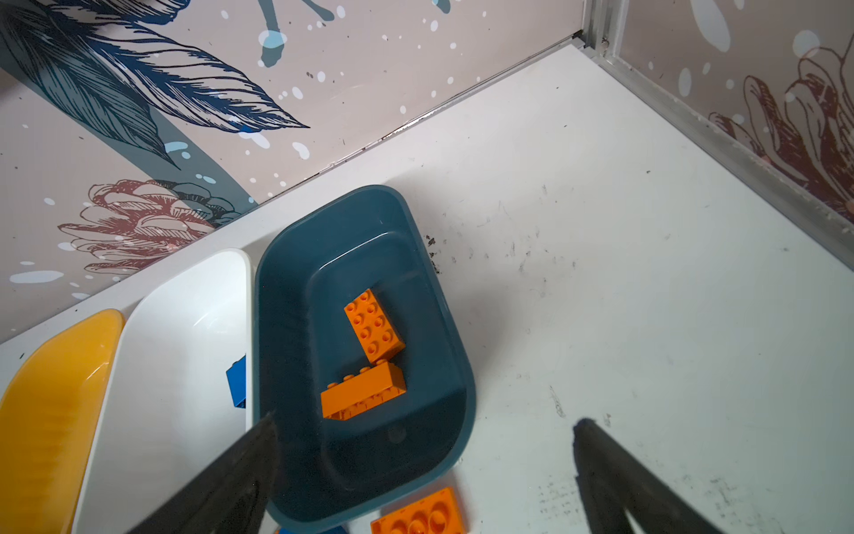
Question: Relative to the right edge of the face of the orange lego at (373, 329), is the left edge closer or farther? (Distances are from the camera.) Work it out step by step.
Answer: Normal (right, down, forward): (-0.34, -0.44, -0.83)
Result: farther

